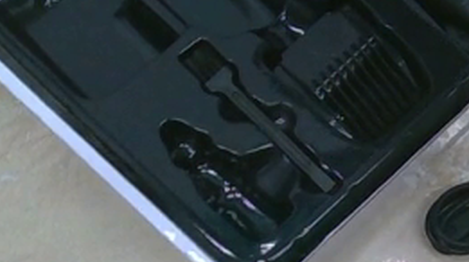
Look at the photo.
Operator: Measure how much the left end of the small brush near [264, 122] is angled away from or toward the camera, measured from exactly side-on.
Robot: 21 degrees away
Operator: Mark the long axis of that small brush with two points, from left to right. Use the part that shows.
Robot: [188, 48] and [332, 190]
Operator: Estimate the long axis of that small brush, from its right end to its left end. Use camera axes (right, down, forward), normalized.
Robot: x=-0.66, y=-0.66, z=0.37
